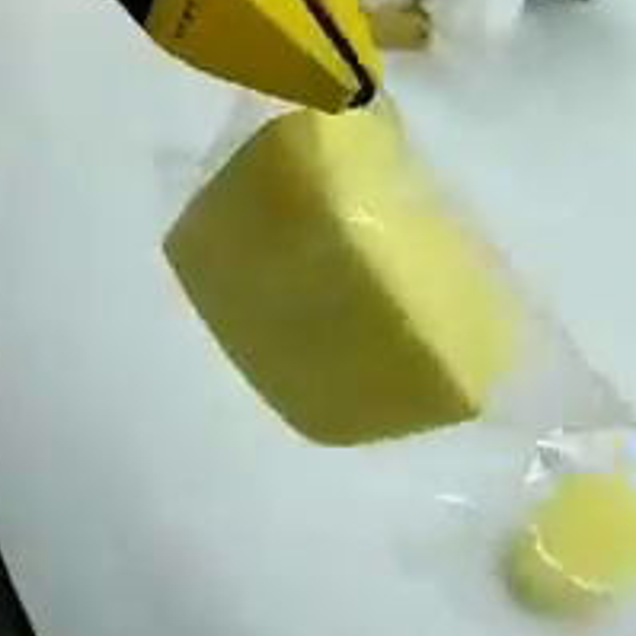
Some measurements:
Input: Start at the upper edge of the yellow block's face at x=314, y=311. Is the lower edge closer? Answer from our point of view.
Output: No
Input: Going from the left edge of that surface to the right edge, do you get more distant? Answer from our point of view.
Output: No
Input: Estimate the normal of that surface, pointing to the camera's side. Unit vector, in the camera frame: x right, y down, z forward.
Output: [-0.52, 0.45, -0.72]
